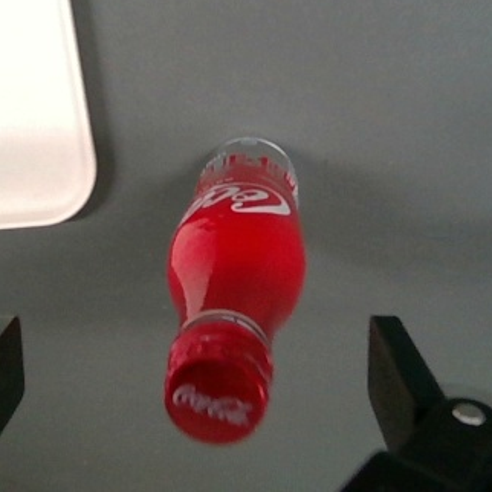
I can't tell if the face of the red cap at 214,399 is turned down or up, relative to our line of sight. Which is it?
Down
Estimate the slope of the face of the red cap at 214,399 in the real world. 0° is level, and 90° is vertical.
14 degrees
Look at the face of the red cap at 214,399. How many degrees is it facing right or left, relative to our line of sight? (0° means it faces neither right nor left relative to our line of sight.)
Left by 10 degrees
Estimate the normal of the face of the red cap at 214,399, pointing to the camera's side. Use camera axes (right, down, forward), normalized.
x=-0.11, y=0.17, z=-0.98
